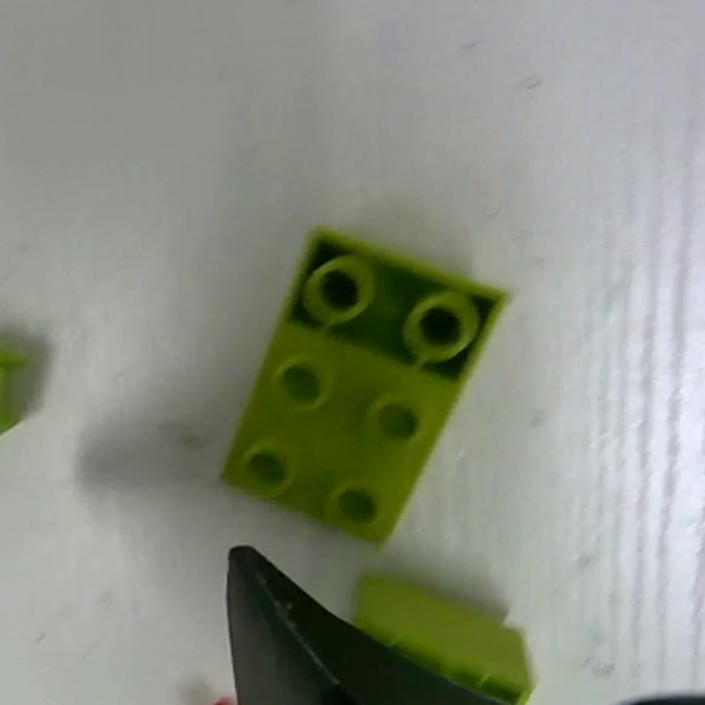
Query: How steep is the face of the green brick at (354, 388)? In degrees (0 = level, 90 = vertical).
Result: 2 degrees.
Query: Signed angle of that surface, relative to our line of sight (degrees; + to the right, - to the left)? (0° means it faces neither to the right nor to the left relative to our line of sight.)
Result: -5
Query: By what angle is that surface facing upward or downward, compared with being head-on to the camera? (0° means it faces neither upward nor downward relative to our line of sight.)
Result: 12 degrees down.
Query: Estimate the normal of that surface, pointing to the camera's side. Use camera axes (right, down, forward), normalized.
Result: x=-0.09, y=0.17, z=-0.98
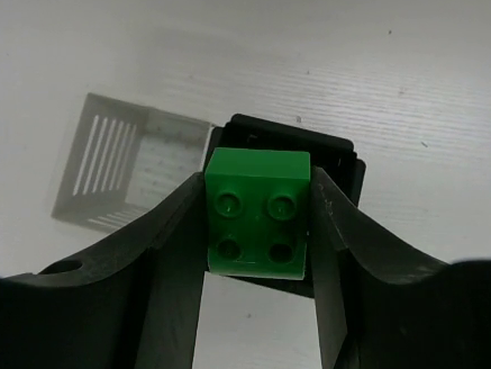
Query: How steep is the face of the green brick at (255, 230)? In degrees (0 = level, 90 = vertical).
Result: 20 degrees.
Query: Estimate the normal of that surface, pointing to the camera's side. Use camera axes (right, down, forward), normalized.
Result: x=-0.07, y=0.38, z=-0.92
